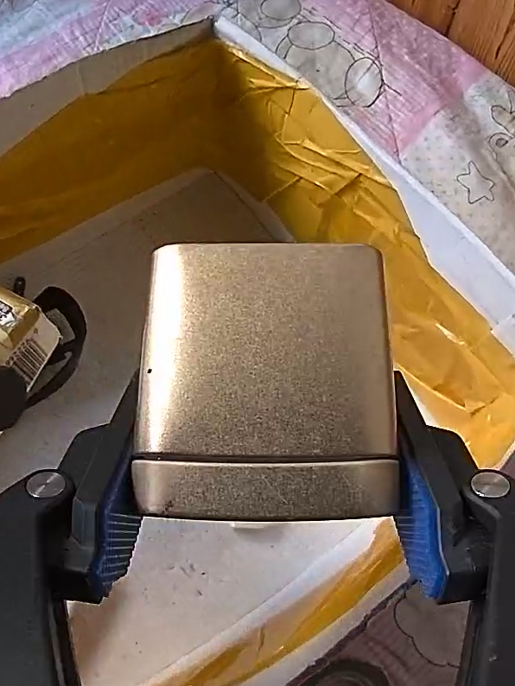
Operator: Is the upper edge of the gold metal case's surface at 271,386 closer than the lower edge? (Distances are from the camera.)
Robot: no
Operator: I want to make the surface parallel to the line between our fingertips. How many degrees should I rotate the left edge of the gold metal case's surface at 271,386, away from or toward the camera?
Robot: turn it toward the camera by 3°
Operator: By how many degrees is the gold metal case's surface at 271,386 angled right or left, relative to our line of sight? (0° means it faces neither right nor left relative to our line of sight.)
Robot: left by 3°
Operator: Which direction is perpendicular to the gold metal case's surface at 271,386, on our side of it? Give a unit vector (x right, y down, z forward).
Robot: [-0.07, -0.27, -0.96]
